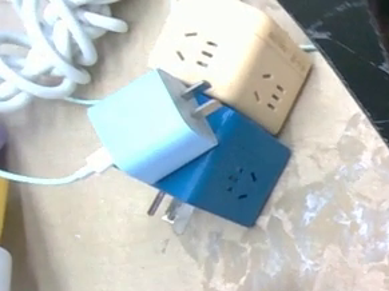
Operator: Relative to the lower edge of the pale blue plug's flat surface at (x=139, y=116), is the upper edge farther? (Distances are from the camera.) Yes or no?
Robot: yes
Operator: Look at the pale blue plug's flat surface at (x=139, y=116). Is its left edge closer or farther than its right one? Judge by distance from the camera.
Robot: farther
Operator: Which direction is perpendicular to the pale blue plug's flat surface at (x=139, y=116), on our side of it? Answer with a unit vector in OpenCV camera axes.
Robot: [-0.56, -0.30, -0.77]
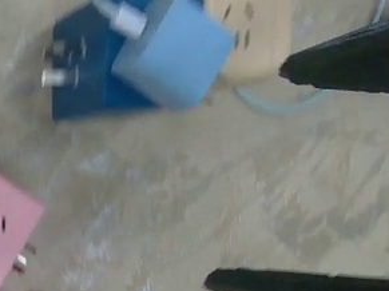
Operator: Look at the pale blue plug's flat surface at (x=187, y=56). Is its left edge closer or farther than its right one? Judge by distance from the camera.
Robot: closer
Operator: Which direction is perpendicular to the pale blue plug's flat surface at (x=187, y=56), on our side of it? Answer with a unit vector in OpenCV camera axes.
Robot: [0.58, -0.01, -0.82]
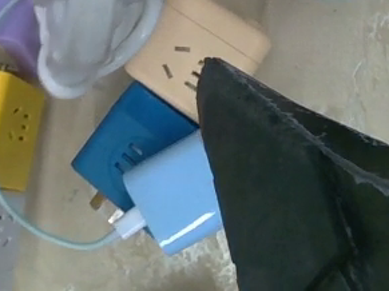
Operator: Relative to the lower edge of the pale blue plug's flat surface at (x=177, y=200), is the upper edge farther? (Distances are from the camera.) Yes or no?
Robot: no
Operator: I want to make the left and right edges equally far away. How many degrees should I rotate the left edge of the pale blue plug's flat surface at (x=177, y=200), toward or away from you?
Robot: turn it 5° toward me
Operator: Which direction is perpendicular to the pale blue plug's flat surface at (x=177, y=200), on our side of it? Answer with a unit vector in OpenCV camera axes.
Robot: [-0.05, 0.17, -0.98]
